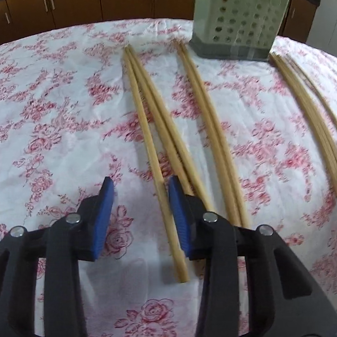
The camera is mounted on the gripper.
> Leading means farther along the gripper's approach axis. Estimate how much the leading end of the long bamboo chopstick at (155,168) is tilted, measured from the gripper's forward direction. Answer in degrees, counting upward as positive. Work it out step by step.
Ends: upper (125,53); lower (183,282)
Axis, lower to upper (right, down, forward): [-0.26, -0.87, 0.41]
Fingers: [-0.14, -0.42, 0.90]
Result: 38
